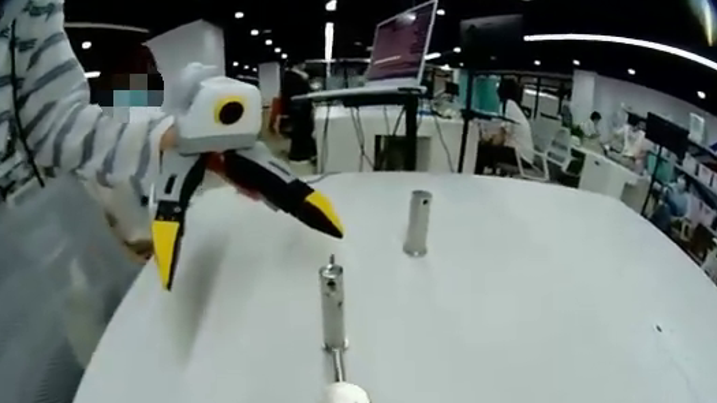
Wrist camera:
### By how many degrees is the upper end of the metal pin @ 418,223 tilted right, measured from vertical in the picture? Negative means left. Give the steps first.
Ends: upper 421,191; lower 414,256
Result: 6

